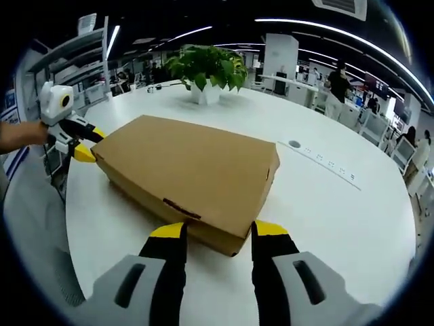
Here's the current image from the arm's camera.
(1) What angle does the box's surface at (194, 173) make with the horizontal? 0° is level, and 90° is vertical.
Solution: 1°
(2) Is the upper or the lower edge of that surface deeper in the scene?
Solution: upper
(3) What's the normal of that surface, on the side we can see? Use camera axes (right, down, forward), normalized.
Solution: [0.00, -0.75, -0.66]
